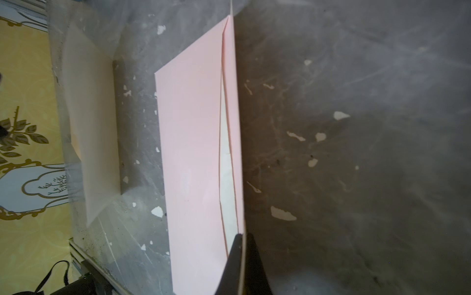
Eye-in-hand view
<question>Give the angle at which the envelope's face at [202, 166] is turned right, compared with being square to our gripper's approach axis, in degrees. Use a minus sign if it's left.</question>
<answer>-38</answer>
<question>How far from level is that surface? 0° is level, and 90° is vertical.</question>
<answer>2 degrees</answer>
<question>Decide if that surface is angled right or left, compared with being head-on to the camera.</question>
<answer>Left</answer>
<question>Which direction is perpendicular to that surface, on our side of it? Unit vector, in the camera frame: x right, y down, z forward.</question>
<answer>[-0.62, 0.06, -0.78]</answer>
